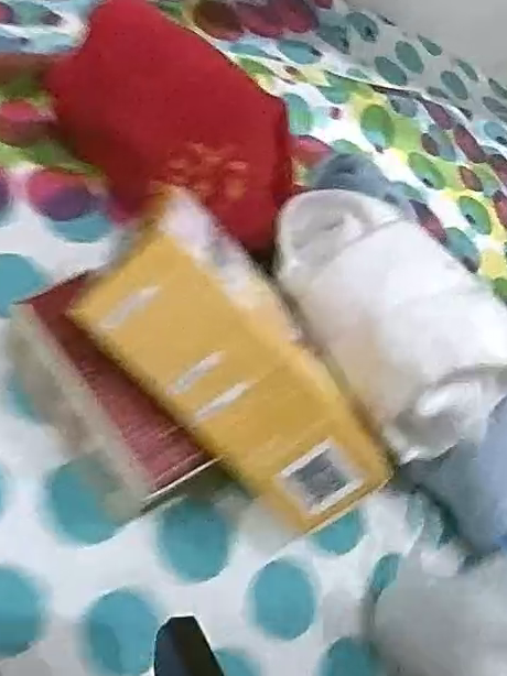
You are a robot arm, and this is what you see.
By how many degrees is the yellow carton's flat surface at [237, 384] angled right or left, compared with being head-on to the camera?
Right by 1 degree
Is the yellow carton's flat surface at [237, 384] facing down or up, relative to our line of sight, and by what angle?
Down by 26 degrees
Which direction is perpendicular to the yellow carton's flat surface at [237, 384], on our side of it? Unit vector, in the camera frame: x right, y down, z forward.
[0.04, 0.37, -0.93]
